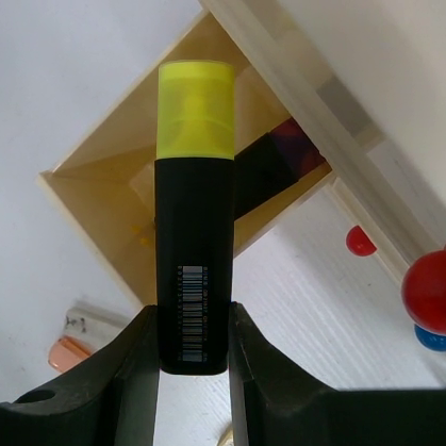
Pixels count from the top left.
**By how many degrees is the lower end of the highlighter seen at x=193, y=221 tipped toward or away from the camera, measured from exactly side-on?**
Toward by 3°.

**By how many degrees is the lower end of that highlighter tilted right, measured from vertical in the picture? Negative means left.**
-1

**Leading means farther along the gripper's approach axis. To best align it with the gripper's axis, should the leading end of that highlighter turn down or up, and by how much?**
Turn it down by 43°.

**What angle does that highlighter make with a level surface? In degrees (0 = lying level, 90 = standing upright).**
4°.

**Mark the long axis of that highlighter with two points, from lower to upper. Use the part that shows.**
x=190, y=374 and x=196, y=60

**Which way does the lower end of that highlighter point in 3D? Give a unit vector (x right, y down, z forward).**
(-0.02, 1.00, -0.04)

